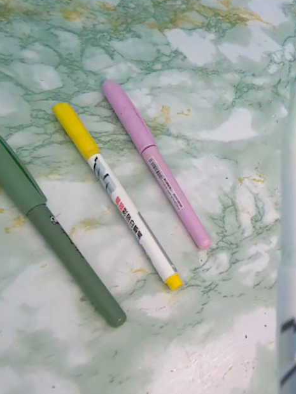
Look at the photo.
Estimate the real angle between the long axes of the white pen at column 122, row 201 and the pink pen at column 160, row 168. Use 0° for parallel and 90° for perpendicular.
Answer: 3 deg
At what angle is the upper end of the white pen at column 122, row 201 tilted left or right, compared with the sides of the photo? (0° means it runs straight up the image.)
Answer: left by 33 deg
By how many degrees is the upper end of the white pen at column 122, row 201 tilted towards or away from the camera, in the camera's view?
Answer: away by 21 deg
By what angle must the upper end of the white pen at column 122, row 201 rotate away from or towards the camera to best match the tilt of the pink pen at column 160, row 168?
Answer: 0 deg
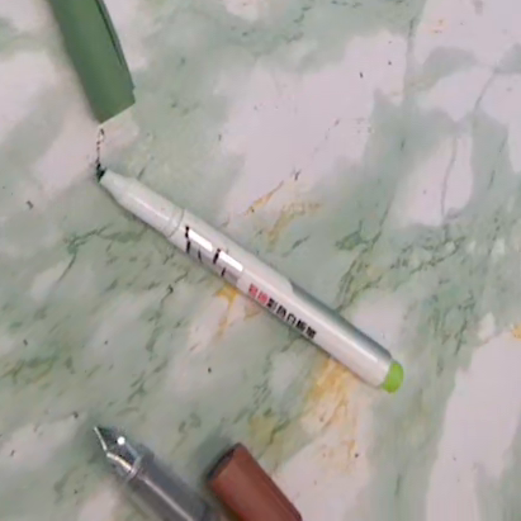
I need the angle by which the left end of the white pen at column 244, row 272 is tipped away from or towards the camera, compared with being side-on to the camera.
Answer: towards by 24 deg
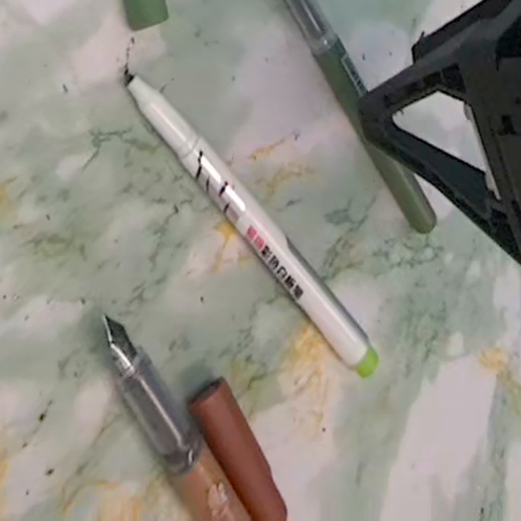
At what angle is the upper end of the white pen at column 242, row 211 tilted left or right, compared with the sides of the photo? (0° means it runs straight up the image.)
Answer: left by 40 deg
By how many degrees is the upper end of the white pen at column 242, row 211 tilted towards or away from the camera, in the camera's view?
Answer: towards by 27 deg
